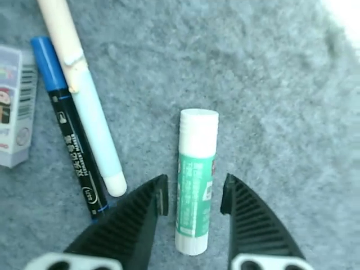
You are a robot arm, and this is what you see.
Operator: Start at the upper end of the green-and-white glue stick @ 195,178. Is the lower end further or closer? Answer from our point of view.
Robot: Further
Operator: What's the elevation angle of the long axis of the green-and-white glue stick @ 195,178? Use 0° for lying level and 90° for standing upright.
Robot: 1 degree
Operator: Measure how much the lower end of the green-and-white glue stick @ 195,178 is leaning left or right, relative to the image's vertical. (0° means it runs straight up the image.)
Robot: 3 degrees left
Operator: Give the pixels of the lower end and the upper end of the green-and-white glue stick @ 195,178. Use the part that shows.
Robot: 191,255 and 198,108
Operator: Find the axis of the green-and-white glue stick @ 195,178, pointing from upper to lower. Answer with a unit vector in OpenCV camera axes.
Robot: [-0.03, 0.96, 0.29]
